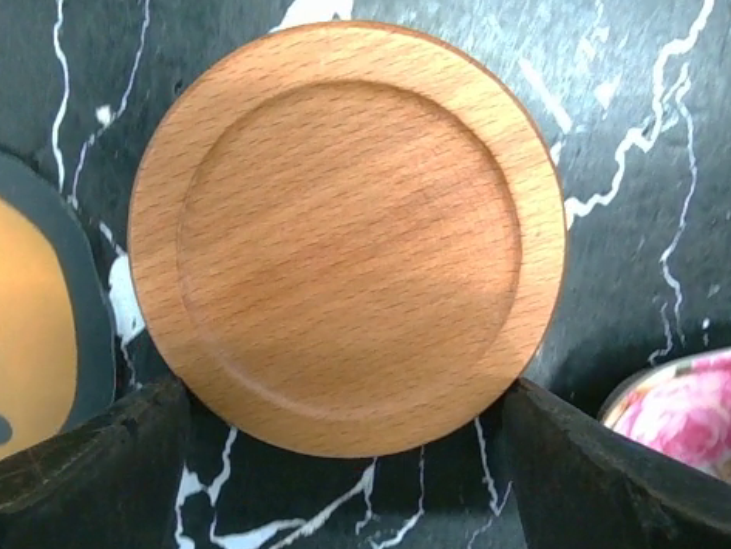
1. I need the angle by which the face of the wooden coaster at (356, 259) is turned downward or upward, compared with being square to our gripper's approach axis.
32 degrees upward.
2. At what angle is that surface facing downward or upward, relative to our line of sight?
13 degrees downward.
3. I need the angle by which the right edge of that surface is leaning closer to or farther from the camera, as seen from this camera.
2 degrees closer to the camera.
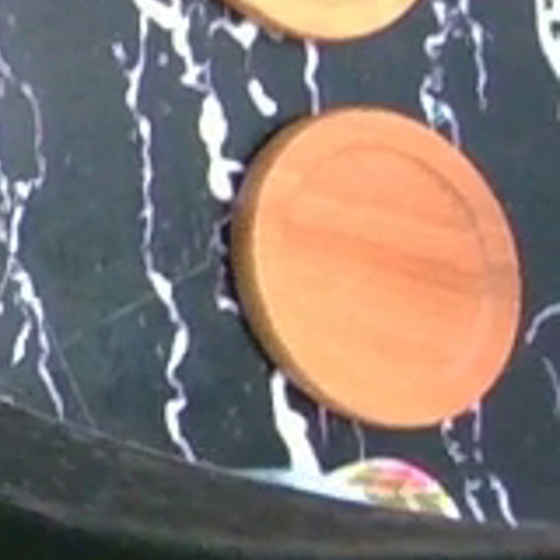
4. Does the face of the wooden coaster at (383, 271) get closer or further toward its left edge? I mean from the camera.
Closer.
